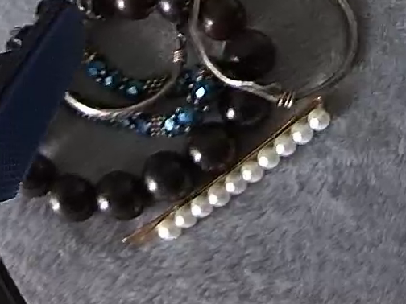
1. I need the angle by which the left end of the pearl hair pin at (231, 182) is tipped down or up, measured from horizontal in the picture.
Down by 36°.
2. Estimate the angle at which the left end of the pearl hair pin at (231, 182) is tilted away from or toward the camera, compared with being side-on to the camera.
Away from the camera by 9°.
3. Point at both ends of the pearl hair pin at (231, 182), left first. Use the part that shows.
(129, 250) and (328, 106)
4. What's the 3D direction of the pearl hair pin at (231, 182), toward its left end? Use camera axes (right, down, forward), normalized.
x=-0.78, y=0.61, z=0.15
